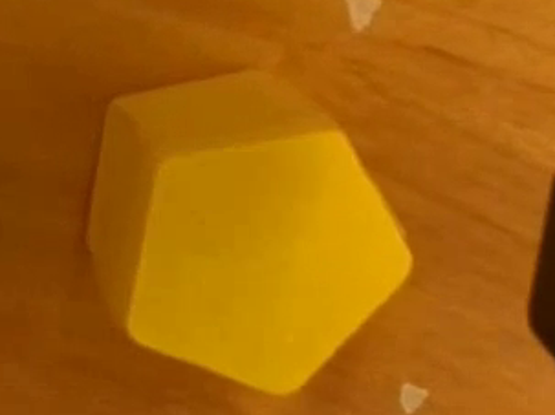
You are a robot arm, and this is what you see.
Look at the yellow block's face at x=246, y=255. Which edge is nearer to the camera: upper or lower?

Upper.

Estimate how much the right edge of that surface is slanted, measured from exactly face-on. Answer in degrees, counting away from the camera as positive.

15

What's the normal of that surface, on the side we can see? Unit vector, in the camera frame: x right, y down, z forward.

x=0.27, y=0.27, z=-0.92

